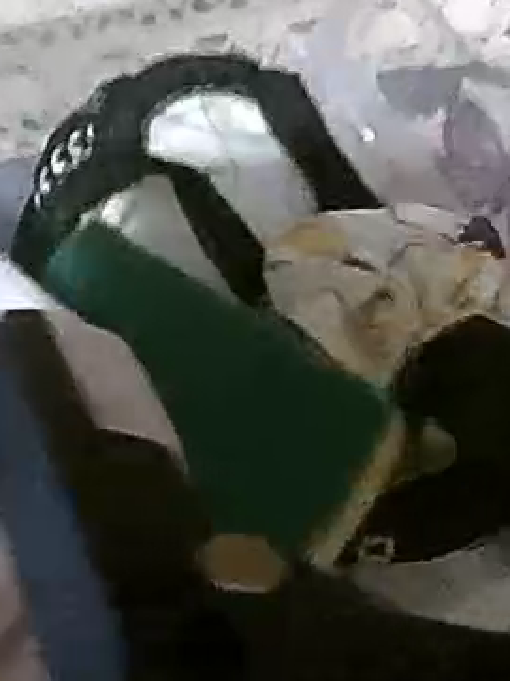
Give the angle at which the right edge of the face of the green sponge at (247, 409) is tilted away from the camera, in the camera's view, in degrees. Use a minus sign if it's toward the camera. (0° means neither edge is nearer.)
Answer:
3
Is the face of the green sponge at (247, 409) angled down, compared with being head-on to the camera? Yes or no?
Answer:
No
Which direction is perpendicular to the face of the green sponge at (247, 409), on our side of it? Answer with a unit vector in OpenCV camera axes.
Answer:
x=0.05, y=-0.38, z=-0.92
